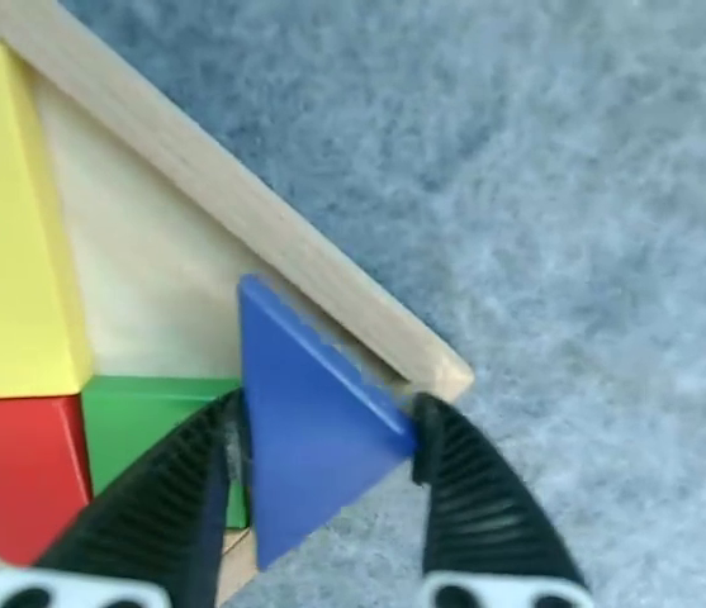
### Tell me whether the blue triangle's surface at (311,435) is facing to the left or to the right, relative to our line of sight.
To the left

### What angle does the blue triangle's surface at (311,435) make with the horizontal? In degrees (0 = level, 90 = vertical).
8°

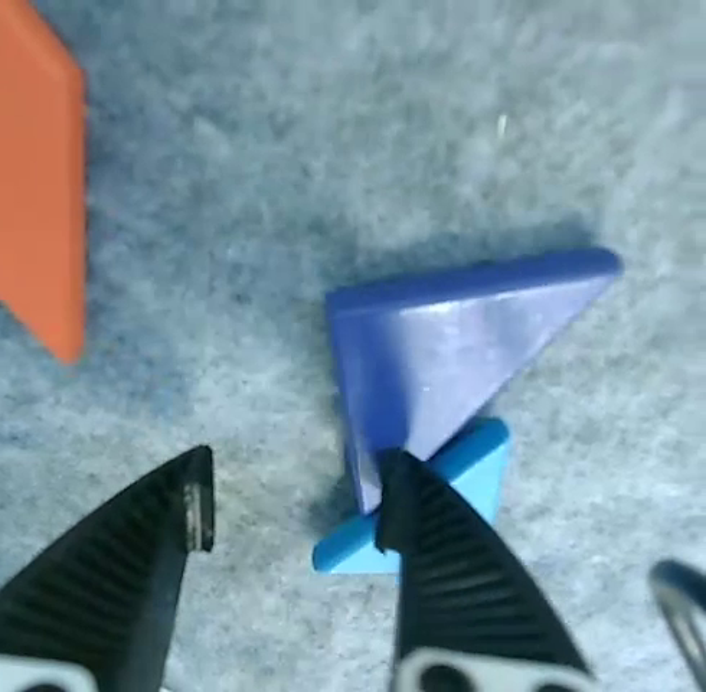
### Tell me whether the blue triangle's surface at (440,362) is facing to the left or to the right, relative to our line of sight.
To the right

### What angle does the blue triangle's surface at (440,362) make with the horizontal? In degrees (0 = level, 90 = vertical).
3°

